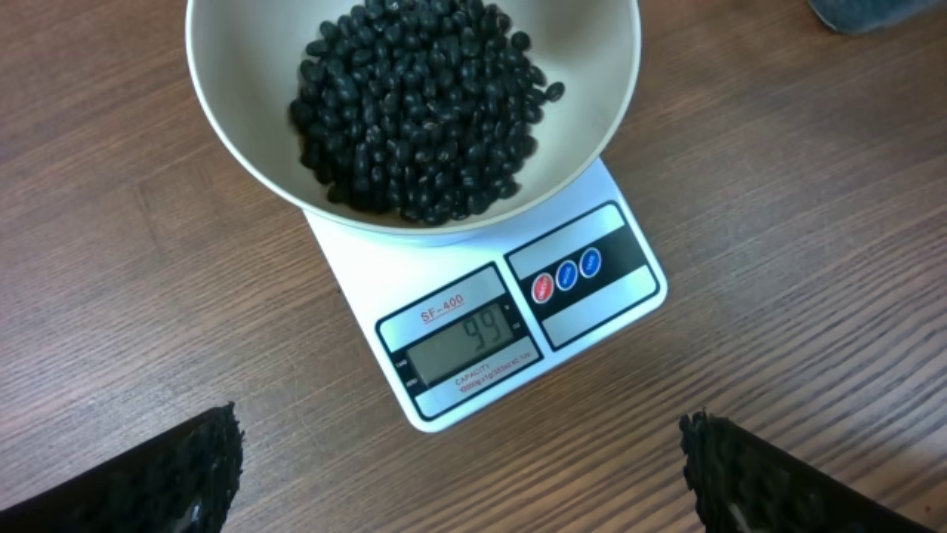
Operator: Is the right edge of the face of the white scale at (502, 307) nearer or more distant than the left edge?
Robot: more distant
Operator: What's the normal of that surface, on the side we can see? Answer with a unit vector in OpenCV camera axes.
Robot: (0.10, -0.08, -0.99)
